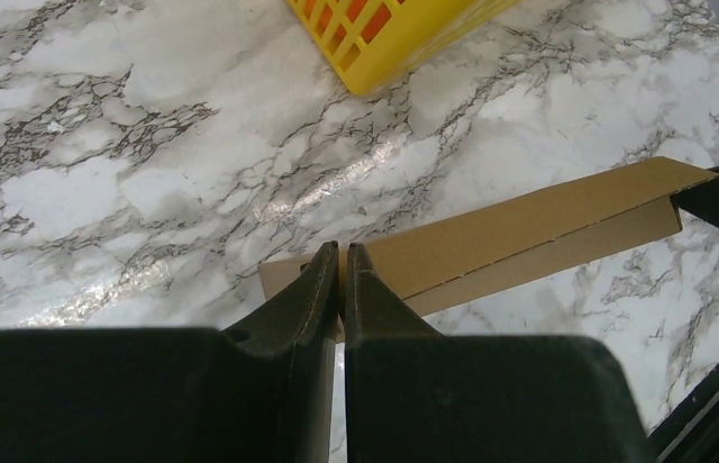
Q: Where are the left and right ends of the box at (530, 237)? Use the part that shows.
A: (379, 286) and (717, 174)
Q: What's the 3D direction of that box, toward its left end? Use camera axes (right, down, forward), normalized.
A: (-0.91, 0.25, -0.32)
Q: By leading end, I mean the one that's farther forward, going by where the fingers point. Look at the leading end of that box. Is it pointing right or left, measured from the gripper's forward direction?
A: Right
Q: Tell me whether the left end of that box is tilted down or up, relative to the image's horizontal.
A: Down
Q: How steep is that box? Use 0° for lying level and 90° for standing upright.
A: 1 degree
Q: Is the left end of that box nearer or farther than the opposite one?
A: Nearer
